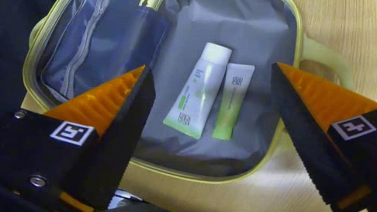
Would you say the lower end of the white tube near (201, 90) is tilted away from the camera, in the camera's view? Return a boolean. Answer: true
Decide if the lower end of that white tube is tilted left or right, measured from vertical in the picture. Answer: left
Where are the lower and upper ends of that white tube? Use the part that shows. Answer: (183, 135) and (217, 44)
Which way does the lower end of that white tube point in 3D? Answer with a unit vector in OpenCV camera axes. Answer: x=-0.29, y=0.92, z=0.26
